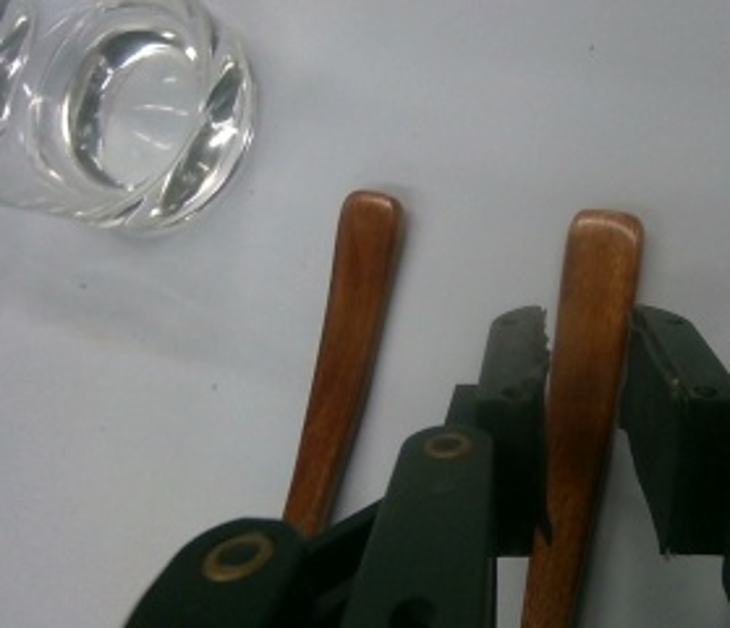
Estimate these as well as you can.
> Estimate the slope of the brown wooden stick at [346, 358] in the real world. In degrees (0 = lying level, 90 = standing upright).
1 degree
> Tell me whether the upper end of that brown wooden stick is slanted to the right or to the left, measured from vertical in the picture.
to the right
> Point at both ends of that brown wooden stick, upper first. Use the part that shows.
[385, 195] and [305, 534]
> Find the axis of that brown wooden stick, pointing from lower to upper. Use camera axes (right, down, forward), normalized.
[0.22, -0.98, 0.00]
